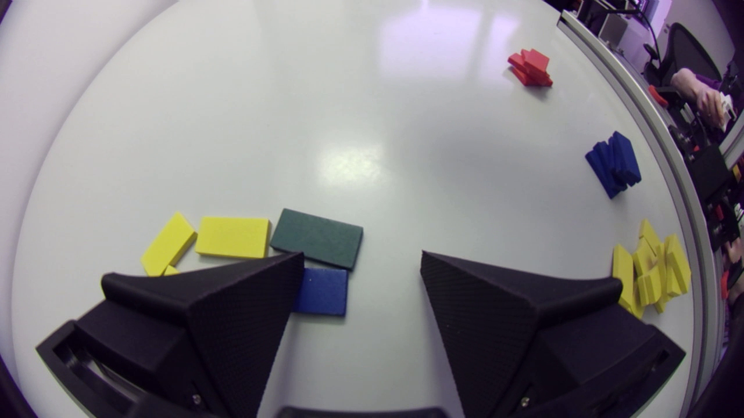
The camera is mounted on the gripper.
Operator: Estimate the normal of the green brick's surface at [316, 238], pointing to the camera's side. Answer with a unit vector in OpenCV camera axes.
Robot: (0.03, -0.44, -0.90)
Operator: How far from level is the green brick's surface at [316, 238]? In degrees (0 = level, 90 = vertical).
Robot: 0 degrees.
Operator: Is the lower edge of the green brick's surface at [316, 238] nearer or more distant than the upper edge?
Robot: Nearer.
